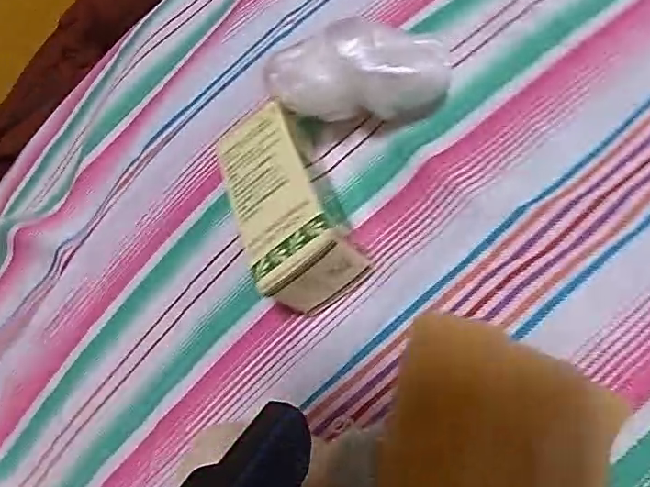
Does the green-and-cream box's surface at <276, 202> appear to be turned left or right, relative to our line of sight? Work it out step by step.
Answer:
Normal (right, down, forward): (-0.51, -0.38, -0.77)
Result: Left.
